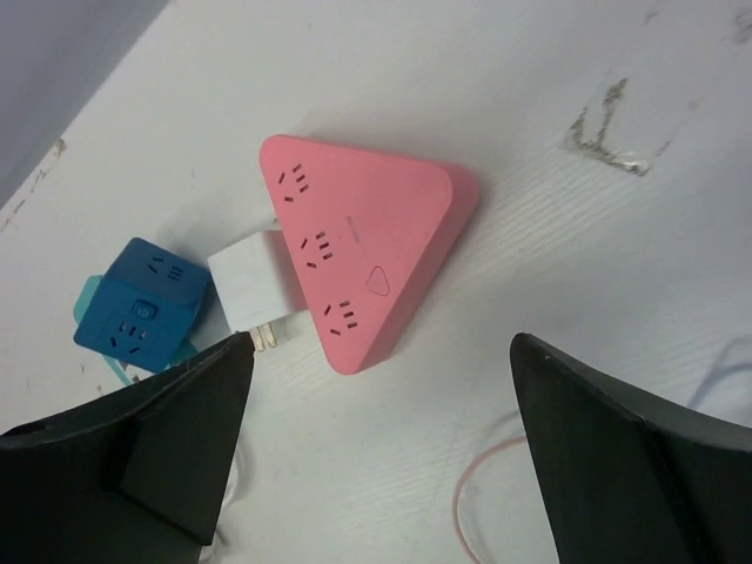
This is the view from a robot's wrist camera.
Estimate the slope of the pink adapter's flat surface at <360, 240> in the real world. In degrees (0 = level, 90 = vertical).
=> 11 degrees
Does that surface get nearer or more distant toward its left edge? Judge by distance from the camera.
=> More distant
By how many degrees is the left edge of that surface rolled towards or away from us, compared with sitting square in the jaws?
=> Away by 33 degrees
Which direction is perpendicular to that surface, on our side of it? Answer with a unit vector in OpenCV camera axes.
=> x=-0.56, y=0.16, z=-0.81
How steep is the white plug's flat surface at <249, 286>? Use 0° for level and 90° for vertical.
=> 2 degrees
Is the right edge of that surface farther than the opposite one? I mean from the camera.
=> No
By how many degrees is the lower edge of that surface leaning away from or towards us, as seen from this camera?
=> Away by 7 degrees
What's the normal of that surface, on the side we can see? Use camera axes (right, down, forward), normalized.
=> x=-0.44, y=0.08, z=-0.89
